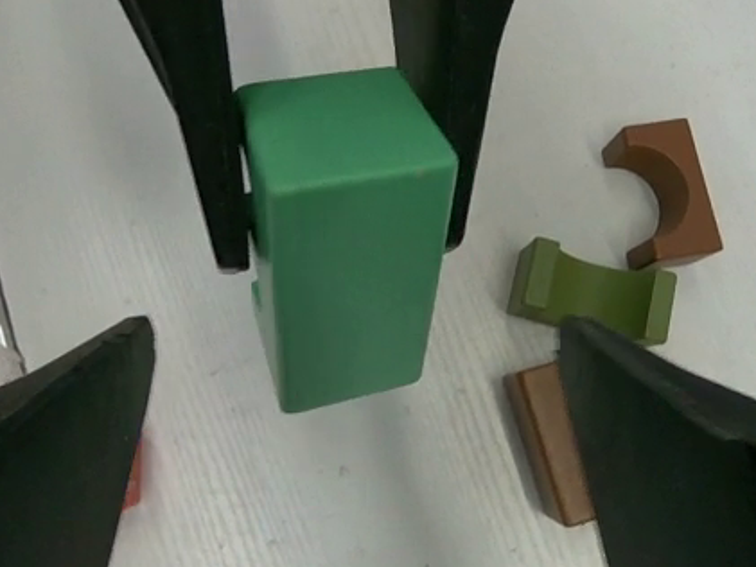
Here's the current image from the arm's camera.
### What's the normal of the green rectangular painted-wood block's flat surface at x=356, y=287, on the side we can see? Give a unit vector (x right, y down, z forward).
[0.27, 0.69, -0.67]

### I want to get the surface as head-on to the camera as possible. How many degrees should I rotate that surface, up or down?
turn it 46° up

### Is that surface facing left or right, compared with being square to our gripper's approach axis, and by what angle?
15° right

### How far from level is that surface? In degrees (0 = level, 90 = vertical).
57°

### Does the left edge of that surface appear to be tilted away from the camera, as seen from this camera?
nope

